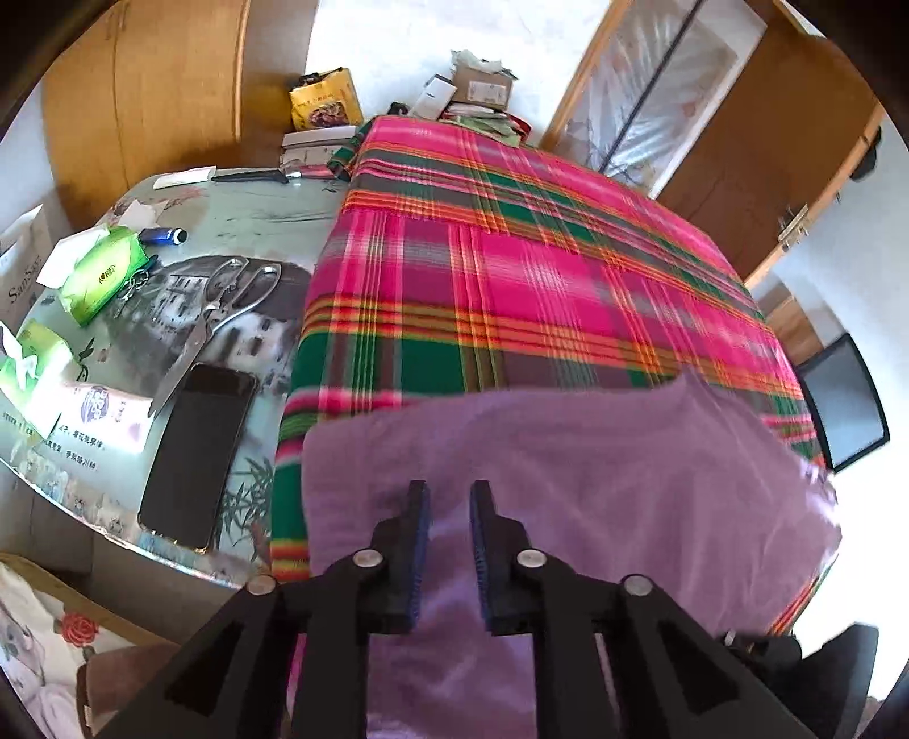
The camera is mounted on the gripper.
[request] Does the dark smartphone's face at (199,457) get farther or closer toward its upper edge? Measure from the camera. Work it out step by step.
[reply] Normal (right, down, forward): x=0.29, y=-0.52, z=-0.81
Result: farther
